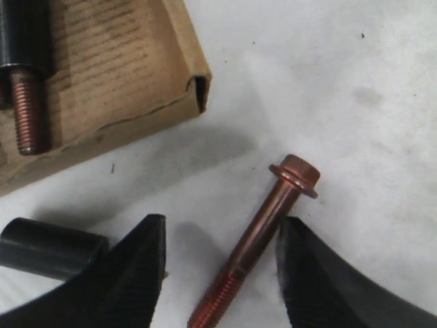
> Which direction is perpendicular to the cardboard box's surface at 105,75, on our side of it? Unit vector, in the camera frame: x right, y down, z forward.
[-0.01, -0.10, -1.00]
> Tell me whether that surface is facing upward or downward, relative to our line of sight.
up
